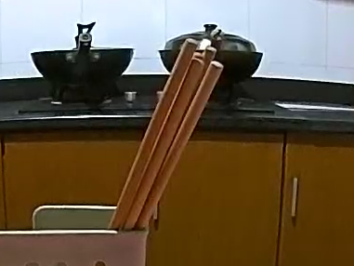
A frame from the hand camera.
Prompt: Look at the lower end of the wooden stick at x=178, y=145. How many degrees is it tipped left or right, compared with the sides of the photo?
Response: 25° left

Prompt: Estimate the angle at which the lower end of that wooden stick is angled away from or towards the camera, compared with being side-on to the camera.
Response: 26° away from the camera

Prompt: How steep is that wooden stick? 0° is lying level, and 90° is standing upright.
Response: 61°

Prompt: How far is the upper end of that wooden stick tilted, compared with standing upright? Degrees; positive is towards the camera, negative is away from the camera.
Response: 20

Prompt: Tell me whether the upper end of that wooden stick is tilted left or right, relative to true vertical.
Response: Right

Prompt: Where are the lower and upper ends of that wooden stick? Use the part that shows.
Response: x=139, y=229 and x=217, y=61

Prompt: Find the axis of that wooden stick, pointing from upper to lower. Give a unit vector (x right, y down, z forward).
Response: x=-0.38, y=0.83, z=0.42

